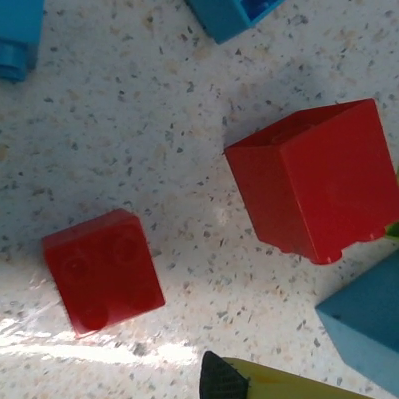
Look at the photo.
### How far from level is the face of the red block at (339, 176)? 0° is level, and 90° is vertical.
1 degree

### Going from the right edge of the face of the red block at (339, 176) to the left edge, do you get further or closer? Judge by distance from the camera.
closer

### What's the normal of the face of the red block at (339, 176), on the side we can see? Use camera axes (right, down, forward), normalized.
x=0.40, y=0.11, z=-0.91

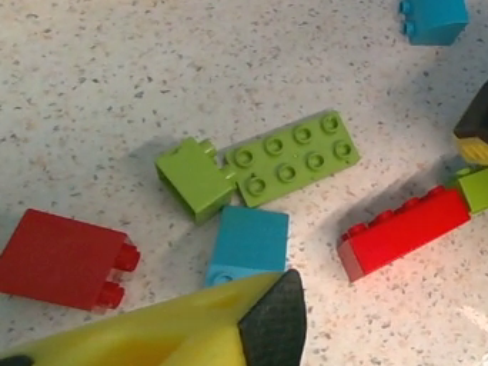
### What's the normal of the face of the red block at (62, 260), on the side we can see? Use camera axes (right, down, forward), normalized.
x=0.04, y=-0.25, z=-0.97

